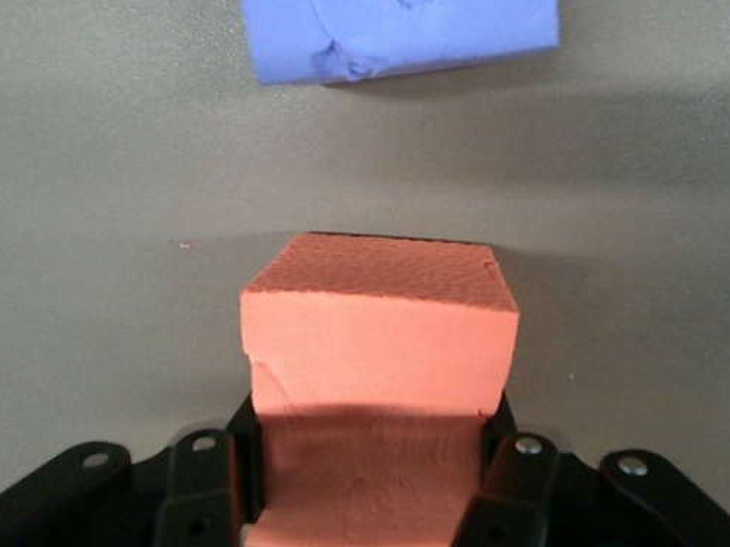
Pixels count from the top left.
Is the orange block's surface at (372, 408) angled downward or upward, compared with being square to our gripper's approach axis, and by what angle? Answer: 6° downward
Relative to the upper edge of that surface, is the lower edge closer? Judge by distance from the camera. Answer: No
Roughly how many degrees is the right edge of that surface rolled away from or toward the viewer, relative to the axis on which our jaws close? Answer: 3° away from the viewer
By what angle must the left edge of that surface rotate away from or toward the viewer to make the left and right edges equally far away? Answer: Turn it 1° toward the viewer
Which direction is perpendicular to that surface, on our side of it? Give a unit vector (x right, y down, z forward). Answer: (-0.03, 0.31, -0.95)
